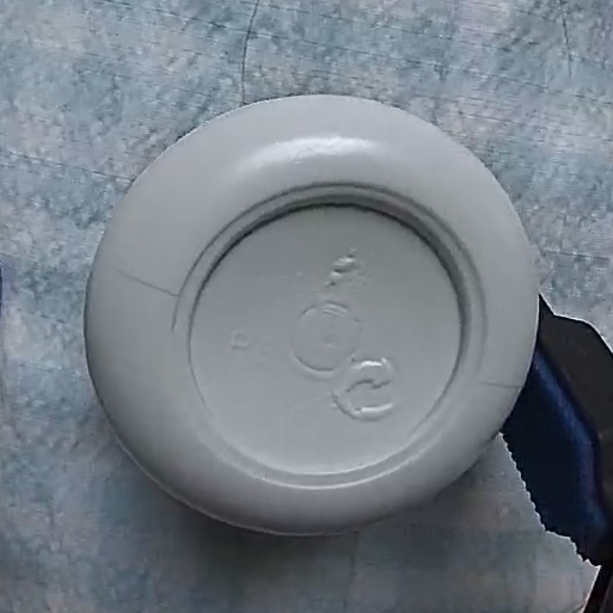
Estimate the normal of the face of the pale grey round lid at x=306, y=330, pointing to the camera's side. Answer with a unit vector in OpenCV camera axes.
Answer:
[0.16, 0.18, -0.97]
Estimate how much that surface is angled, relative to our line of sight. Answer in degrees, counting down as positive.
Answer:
13
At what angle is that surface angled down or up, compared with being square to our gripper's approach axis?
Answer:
Up by 24 deg
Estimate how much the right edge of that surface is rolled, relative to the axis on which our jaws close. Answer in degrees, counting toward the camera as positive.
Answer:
-3
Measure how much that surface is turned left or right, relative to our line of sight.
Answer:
Right by 10 deg
